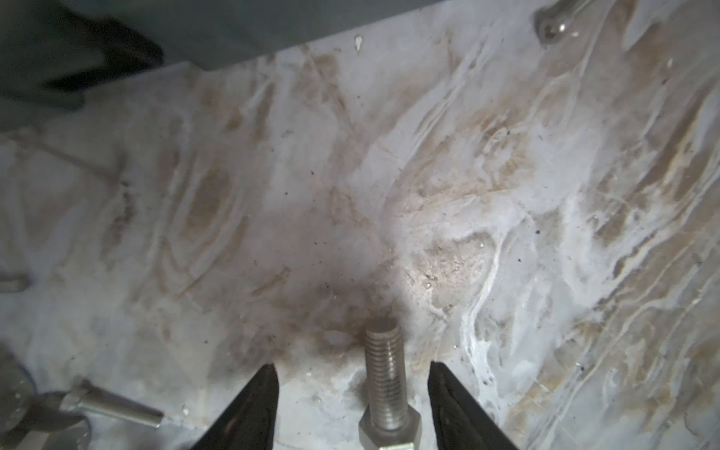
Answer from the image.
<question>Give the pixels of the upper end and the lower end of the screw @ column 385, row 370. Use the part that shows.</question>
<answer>column 381, row 318 and column 390, row 430</answer>
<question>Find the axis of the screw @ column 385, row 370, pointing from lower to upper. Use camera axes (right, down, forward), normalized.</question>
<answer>[-0.09, -0.99, -0.11]</answer>
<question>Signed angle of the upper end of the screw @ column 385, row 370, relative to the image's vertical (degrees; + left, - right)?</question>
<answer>4</answer>
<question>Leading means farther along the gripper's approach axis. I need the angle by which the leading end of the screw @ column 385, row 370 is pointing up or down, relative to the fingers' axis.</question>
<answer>Up by 72°.</answer>
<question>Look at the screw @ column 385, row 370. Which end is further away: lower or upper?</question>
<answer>Lower.</answer>
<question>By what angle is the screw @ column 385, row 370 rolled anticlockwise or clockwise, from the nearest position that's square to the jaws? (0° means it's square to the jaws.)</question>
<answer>Anticlockwise by 6°.</answer>
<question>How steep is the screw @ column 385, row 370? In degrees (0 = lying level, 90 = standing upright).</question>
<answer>7°.</answer>
